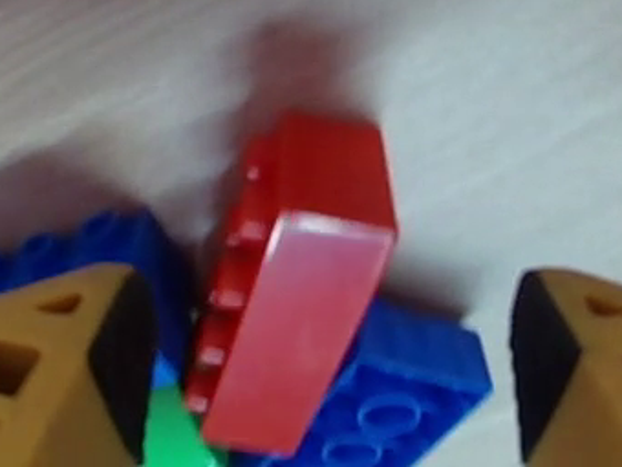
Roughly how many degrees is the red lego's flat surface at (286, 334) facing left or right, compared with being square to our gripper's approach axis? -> 1° right
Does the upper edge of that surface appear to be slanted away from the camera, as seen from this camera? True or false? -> False
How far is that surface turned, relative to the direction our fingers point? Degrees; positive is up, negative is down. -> 12
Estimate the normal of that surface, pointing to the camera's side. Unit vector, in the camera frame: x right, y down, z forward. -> x=0.01, y=0.62, z=-0.79
